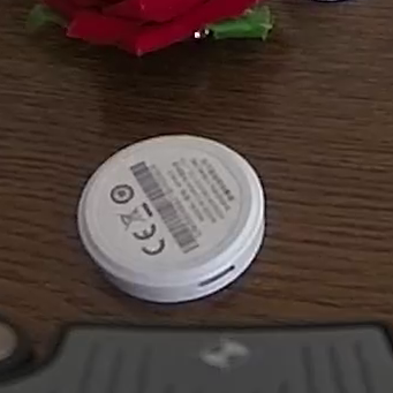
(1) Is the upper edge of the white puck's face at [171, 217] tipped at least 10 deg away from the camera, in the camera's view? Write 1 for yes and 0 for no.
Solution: 1
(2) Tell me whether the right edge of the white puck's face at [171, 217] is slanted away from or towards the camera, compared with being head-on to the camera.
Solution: Towards.
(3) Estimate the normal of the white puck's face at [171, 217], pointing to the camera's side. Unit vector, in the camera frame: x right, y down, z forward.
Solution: [-0.14, -0.56, -0.82]
